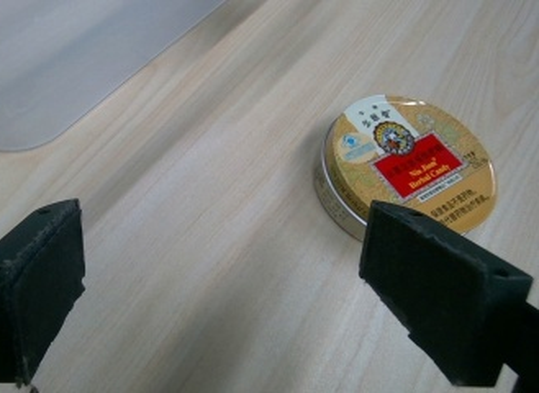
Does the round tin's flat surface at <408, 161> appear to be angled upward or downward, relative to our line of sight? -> upward
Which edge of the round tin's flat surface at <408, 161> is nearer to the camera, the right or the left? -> the left edge
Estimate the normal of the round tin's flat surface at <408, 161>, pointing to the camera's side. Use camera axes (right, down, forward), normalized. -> x=0.26, y=-0.46, z=-0.85
